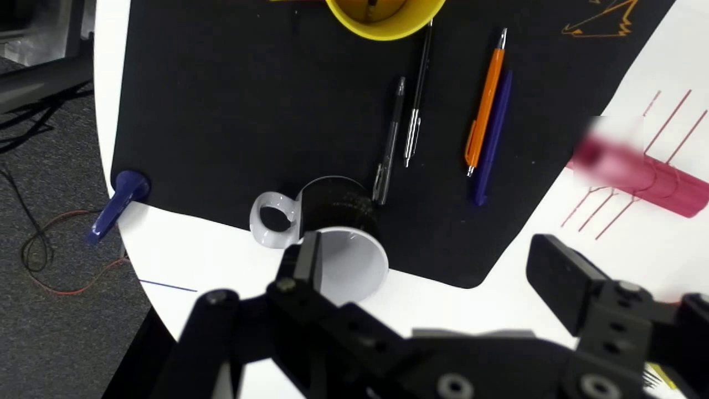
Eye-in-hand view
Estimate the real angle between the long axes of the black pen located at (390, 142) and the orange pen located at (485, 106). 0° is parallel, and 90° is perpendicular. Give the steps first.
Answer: Ends: lower (377, 204); upper (404, 77)
Axis, upper to lower (right, down, forward): (-0.15, 0.88, 0.46)
Other ends: upper (505, 28); lower (466, 176)
Other axis, lower to upper: (0.12, -0.90, -0.43)
Result: 3 deg
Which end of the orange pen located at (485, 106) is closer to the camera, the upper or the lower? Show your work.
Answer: Ends: upper (505, 28); lower (466, 176)
Axis, lower to upper (right, down, forward): (0.12, -0.90, -0.43)
Result: Upper
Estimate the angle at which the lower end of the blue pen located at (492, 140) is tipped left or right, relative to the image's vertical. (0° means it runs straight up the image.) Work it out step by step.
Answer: Ends: lower (475, 205); upper (509, 70)
Result: 14 deg left
